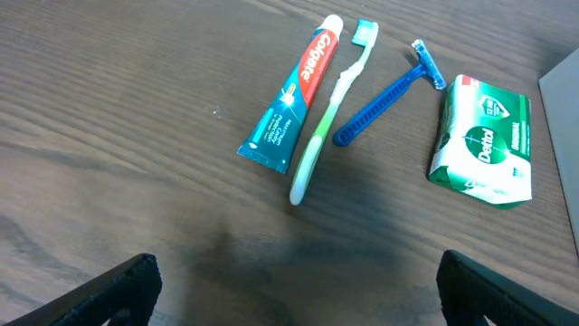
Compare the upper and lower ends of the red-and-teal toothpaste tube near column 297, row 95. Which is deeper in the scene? Upper
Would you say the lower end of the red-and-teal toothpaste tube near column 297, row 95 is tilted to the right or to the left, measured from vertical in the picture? Left
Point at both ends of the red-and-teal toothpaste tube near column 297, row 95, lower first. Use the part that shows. column 261, row 165 and column 338, row 16
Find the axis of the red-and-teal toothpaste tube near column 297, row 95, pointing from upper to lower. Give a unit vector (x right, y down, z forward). (-0.40, 0.85, -0.34)
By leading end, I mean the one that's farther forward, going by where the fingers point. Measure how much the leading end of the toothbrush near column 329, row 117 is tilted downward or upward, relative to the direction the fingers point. 34 degrees up
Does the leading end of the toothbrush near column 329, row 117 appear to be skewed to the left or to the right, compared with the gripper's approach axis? Right
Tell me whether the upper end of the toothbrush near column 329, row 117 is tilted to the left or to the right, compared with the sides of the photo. Right
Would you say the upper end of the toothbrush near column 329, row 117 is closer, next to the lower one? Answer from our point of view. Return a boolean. False
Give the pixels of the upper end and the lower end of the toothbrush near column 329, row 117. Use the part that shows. column 377, row 23 and column 287, row 201
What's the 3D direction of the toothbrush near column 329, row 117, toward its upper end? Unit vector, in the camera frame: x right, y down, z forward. (0.42, -0.79, 0.45)
